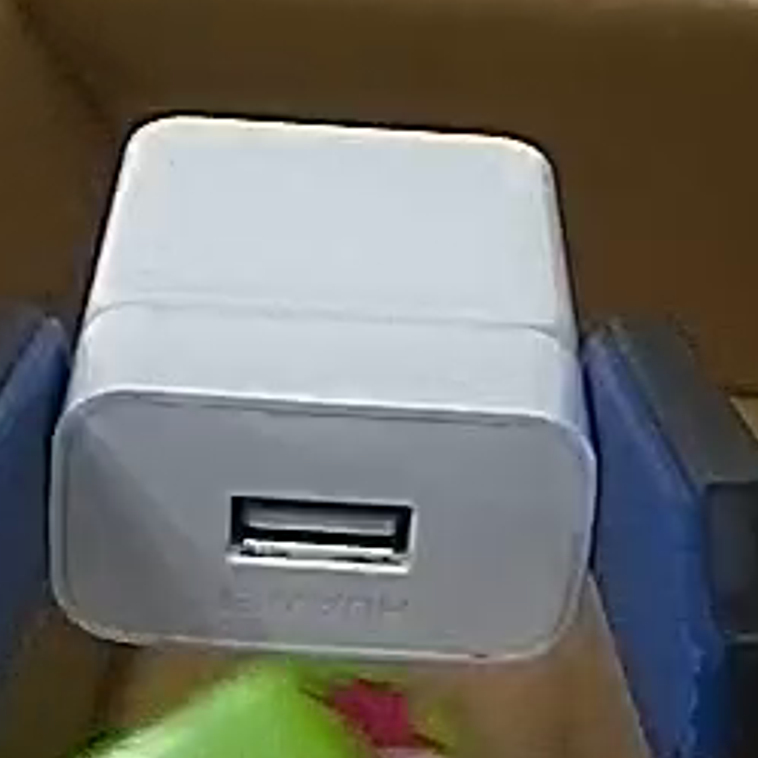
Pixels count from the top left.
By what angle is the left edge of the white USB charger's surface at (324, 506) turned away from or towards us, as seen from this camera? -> Away by 5°.
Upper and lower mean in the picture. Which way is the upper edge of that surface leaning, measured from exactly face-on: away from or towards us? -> Towards.
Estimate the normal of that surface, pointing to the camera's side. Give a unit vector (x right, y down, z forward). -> (-0.05, 0.56, -0.83)
